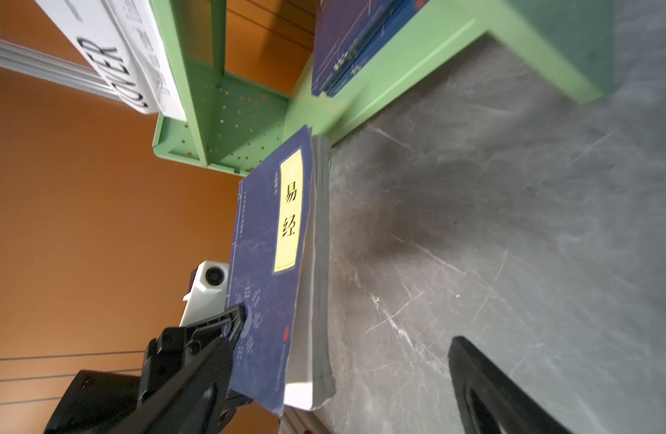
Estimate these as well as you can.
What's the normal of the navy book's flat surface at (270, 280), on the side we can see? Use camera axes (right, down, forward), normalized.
[-0.72, -0.25, -0.65]
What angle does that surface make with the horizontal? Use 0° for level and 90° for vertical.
19°
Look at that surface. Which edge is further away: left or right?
The left edge
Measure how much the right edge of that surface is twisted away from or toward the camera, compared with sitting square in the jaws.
45° toward the camera
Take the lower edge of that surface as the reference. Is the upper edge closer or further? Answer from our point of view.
Further
